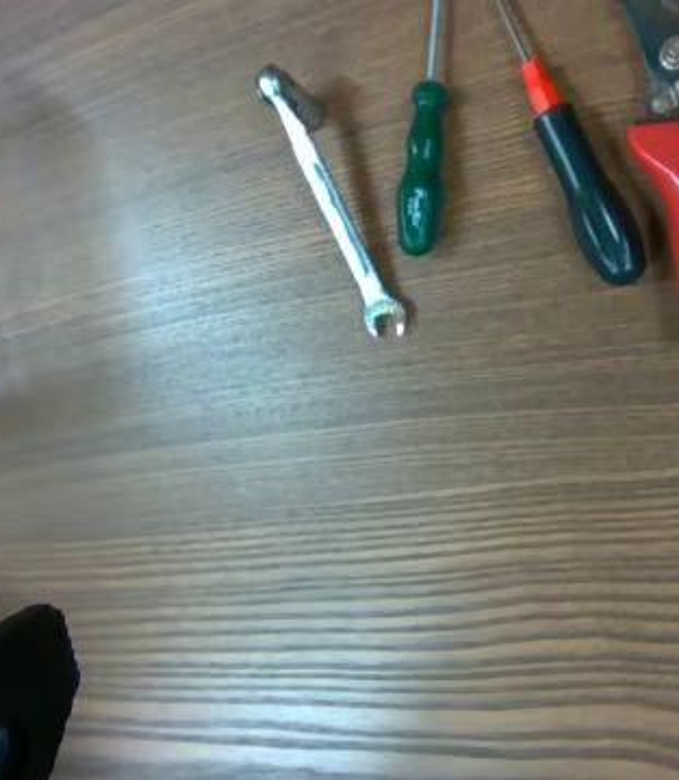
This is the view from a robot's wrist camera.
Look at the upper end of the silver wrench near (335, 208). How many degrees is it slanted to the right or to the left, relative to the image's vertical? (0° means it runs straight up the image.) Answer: Left by 24°
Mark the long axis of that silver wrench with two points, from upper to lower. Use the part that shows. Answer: (272, 64) and (392, 339)
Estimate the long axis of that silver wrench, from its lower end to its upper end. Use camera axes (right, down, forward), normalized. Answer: x=-0.40, y=-0.91, z=-0.02
